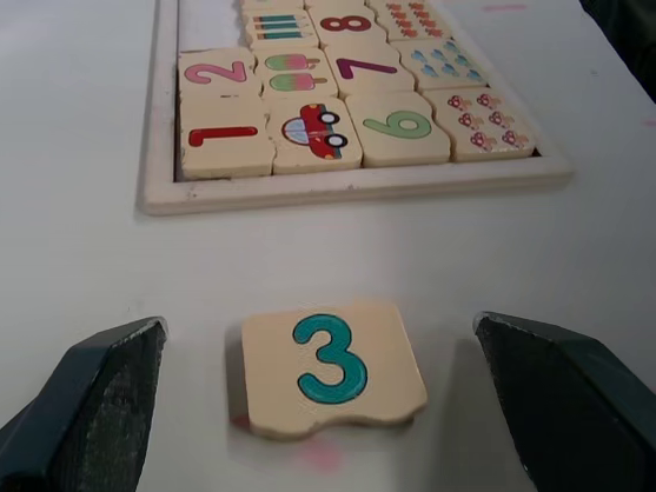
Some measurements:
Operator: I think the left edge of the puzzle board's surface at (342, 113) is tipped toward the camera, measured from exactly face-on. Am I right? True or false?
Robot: True
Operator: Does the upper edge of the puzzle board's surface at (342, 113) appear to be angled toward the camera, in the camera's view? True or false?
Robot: False
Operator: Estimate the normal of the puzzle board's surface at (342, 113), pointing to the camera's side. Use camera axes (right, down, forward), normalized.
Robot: [0.12, -0.67, -0.74]
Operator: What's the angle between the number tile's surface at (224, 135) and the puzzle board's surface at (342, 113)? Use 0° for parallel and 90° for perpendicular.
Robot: 2 deg
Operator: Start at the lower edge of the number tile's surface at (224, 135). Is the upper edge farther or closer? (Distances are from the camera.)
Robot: Farther
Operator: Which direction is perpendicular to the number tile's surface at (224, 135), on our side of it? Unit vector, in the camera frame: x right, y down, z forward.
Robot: [0.09, -0.68, -0.73]
